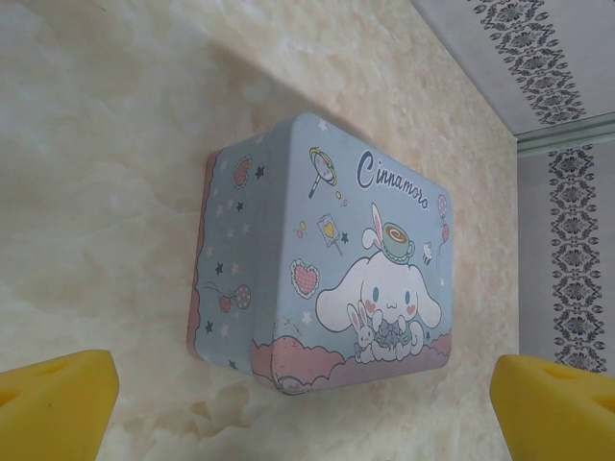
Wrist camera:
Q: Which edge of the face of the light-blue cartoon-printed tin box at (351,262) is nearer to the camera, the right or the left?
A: Left
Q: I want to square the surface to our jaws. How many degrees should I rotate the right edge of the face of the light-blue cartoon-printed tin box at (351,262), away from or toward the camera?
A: Turn it toward the camera by 46 degrees
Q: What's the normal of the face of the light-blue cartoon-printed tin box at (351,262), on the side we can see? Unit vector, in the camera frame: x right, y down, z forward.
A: [0.72, -0.06, -0.69]
